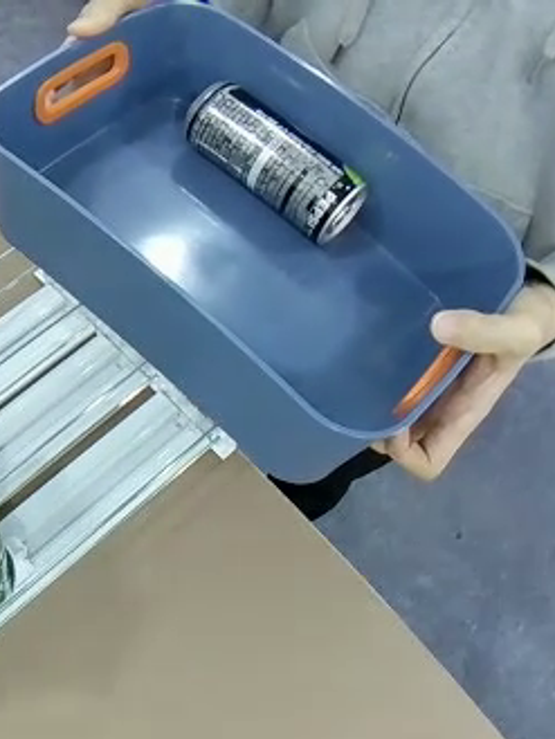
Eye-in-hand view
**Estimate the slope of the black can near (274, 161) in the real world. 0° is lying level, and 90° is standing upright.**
0 degrees.

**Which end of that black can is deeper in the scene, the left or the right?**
The left end.

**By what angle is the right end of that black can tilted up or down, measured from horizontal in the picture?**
38 degrees down.

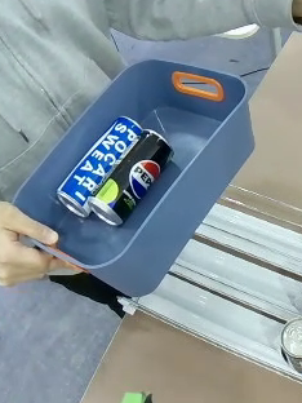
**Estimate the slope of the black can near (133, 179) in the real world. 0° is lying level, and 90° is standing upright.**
1 degree.

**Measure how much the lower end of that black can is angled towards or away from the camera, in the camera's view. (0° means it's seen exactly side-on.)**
18 degrees towards the camera.

